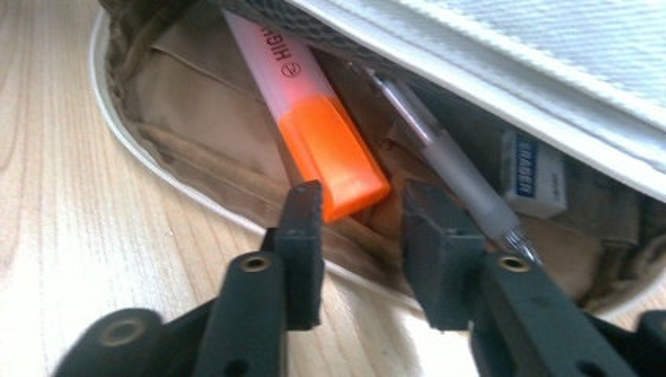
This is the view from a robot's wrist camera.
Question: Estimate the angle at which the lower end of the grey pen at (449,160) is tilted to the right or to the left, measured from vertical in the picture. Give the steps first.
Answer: Ends: lower (530,266); upper (374,62)
Result: 37° right.

